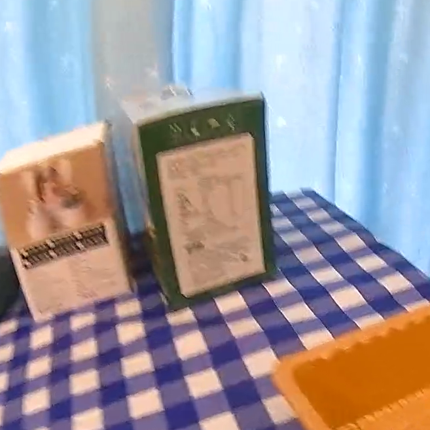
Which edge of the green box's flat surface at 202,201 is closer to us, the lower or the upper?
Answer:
Upper.
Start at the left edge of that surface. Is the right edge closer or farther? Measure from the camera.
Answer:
Farther.
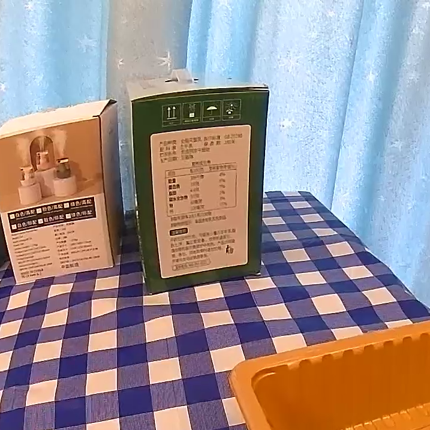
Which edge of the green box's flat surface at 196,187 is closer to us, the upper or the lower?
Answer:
Upper.
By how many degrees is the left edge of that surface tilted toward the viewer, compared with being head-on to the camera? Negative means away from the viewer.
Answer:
10
